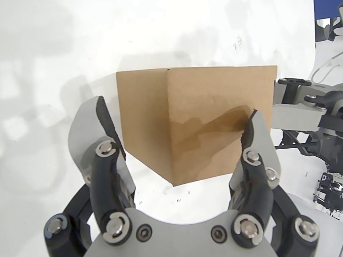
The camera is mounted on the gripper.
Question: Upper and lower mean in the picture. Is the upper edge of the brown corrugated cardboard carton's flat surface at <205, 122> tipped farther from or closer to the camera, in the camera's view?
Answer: closer

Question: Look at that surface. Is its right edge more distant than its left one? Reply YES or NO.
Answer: YES

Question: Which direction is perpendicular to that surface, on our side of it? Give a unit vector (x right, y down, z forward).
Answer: x=0.37, y=0.29, z=-0.88

